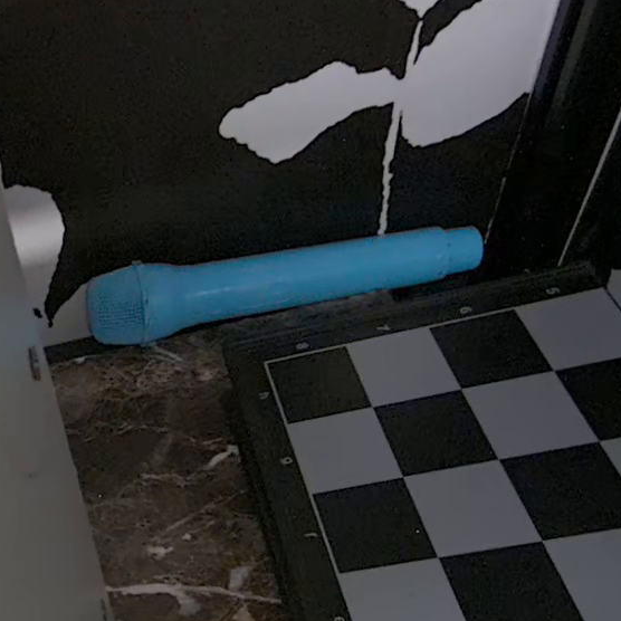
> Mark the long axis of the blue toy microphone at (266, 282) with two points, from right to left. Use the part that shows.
(482, 244) and (87, 314)
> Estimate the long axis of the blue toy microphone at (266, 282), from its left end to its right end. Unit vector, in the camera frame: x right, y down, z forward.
(0.91, -0.13, 0.39)
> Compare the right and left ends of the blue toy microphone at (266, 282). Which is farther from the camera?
Right.
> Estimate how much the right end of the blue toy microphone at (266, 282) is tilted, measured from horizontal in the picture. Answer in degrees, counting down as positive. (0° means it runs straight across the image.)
-10
